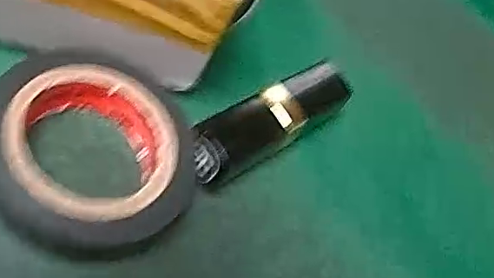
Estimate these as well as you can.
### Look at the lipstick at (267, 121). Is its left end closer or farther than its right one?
closer

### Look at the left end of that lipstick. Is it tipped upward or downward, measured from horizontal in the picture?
down

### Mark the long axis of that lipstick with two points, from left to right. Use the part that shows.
(192, 170) and (340, 71)

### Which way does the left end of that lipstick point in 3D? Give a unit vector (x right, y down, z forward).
x=-0.65, y=0.41, z=-0.64

